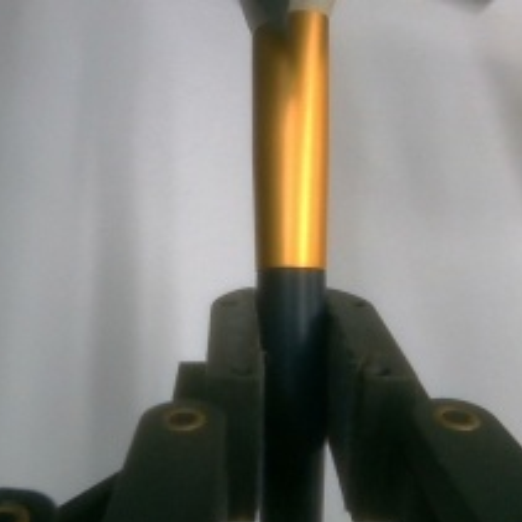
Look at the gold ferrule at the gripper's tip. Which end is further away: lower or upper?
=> Upper
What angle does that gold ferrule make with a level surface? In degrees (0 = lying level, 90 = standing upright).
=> 22 degrees
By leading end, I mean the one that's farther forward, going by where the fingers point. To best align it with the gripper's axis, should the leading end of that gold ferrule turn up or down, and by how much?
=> Turn it down by 71 degrees
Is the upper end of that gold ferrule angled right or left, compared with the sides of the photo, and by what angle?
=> Right by 1 degree
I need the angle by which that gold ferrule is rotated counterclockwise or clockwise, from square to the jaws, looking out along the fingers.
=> 0 degrees
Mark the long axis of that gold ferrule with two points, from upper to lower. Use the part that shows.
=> 292,11 and 290,268
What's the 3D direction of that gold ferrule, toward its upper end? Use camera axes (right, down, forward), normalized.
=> x=0.01, y=-1.00, z=0.09
